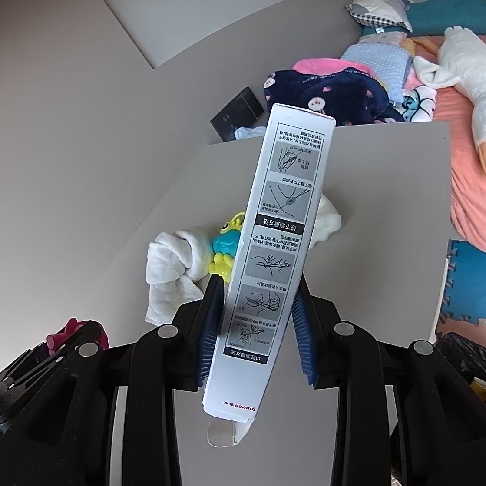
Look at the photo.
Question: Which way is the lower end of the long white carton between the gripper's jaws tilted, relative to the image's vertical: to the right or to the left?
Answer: left

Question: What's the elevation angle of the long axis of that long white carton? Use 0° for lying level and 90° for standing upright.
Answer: 33 degrees

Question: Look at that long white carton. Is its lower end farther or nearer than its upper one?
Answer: farther

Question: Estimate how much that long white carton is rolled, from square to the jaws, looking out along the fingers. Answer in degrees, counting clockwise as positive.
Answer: 14

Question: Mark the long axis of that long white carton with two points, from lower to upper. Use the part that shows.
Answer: 223,418 and 306,109

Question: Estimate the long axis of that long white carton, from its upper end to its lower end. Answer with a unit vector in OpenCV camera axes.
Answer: (-0.24, 0.96, 0.18)

